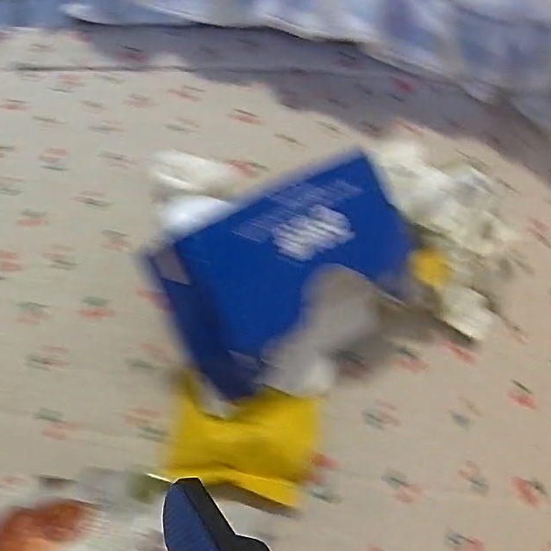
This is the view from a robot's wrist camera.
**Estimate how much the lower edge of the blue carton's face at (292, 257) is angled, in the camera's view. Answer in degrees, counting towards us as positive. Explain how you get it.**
Normal (right, down, forward): x=0.45, y=-0.09, z=-0.89
Result: 8

